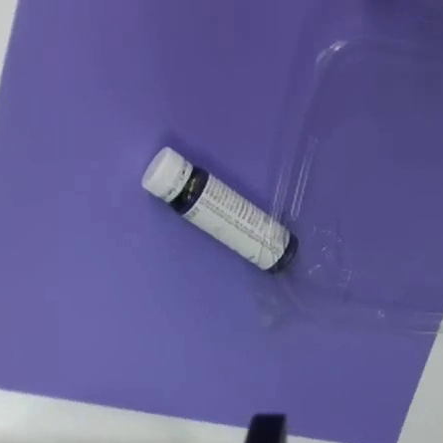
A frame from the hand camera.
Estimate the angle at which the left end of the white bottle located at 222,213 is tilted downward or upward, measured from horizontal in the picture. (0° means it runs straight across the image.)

up by 35°

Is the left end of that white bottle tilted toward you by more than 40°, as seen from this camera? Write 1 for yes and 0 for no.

0

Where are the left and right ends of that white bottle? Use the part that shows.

150,163 and 291,261

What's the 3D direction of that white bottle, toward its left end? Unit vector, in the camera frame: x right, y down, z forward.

x=-0.80, y=-0.54, z=-0.26

